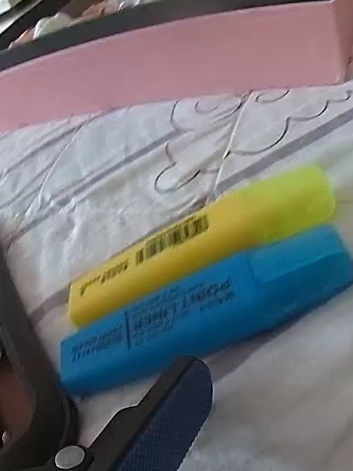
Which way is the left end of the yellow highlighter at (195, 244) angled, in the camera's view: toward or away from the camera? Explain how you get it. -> Ends: left (66, 310); right (328, 183)
Axis, right to left (right, down, forward): [-0.88, 0.41, 0.22]
Result: Away from the camera.
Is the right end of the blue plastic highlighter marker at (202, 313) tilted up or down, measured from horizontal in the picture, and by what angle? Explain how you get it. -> Ends: right (350, 253); left (58, 372)
Result: 22 deg up.
